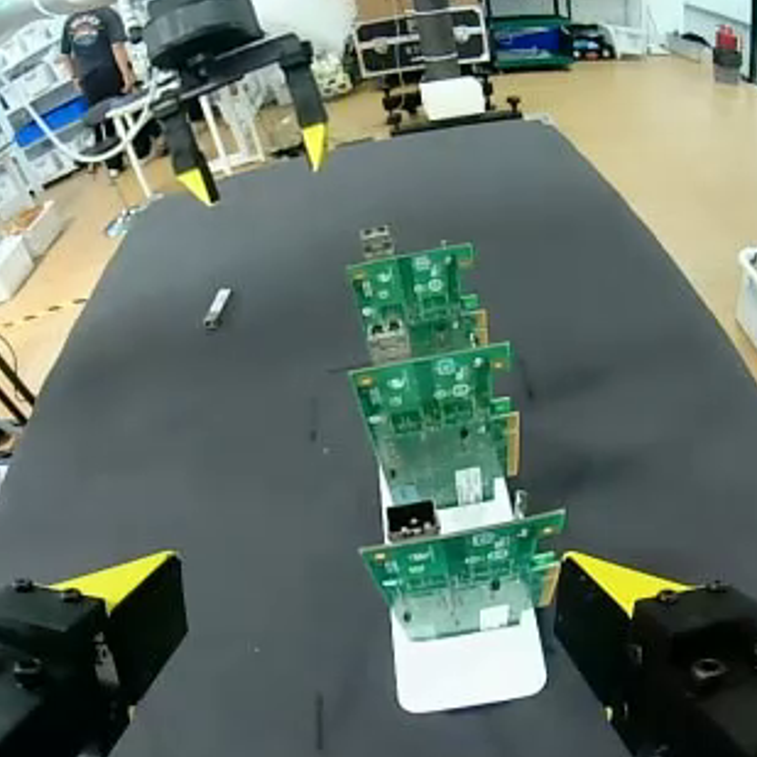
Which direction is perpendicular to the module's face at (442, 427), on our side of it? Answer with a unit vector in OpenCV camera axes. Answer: (0.08, 0.71, -0.70)
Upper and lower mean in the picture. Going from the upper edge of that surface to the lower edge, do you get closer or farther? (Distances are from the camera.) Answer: farther
